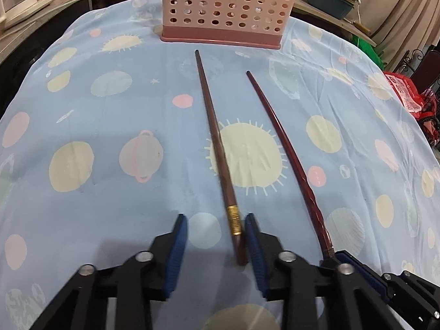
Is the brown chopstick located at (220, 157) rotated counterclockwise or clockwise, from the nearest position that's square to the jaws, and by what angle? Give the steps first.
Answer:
Ends: upper (196, 50); lower (243, 265)
Axis, lower to upper (right, down, forward): x=-0.18, y=-0.86, z=0.47
Fingers: x=-0.03, y=-0.26, z=0.97
Result: CCW by 14°
